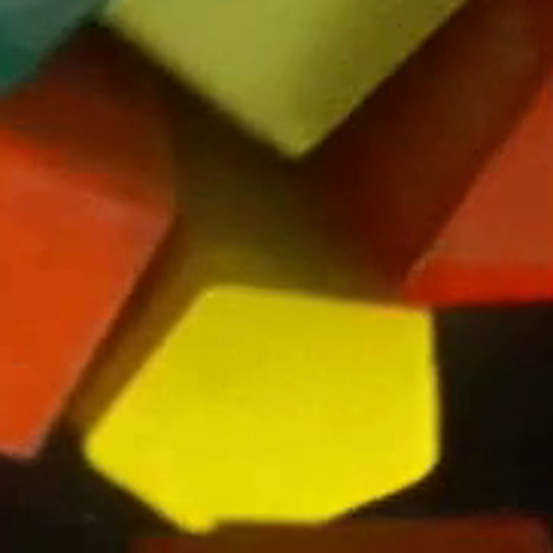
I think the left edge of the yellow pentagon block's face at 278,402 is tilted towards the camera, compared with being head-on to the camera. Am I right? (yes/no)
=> Yes
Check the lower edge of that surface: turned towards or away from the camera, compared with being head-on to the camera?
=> Away from the camera
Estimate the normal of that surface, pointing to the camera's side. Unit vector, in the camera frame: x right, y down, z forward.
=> (0.13, 0.56, -0.82)
